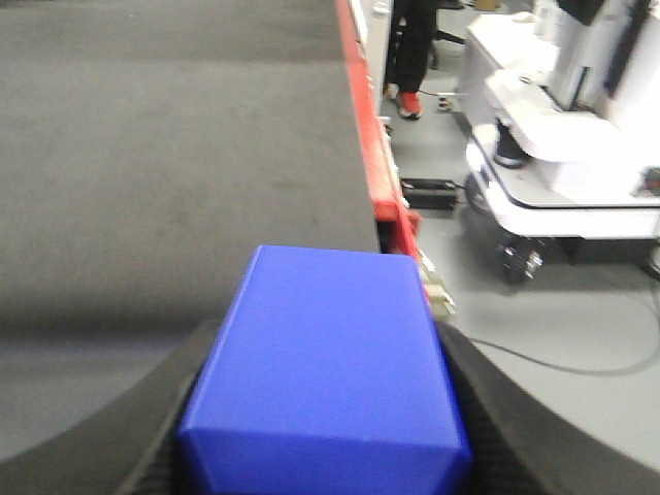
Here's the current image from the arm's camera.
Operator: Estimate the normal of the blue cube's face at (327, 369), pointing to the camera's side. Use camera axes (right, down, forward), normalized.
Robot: (0.03, -0.89, -0.45)
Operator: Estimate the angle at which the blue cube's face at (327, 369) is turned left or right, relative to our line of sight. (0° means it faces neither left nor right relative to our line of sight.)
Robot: right by 3°
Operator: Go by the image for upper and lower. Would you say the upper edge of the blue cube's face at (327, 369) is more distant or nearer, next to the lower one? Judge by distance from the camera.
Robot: more distant
